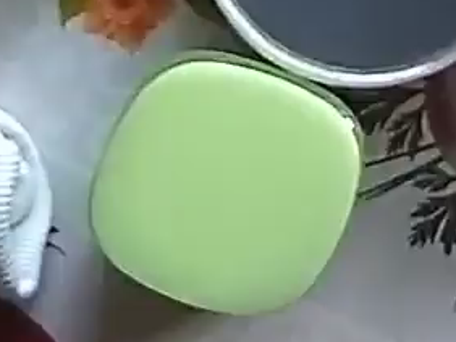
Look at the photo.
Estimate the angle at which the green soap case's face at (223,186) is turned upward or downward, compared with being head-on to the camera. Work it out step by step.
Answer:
Normal (right, down, forward): [-0.02, 0.05, -1.00]
Result: Down by 4°
